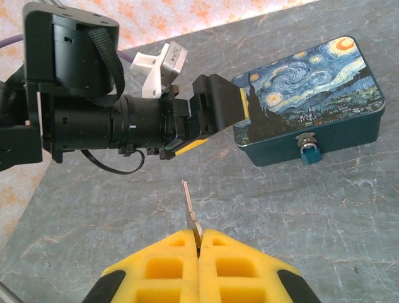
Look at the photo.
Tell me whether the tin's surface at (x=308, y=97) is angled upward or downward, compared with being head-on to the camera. Upward.
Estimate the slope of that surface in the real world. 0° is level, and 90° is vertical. 0°.
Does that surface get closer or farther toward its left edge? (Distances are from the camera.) Farther.
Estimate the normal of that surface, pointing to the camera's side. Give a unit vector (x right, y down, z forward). (-0.47, -0.44, -0.76)
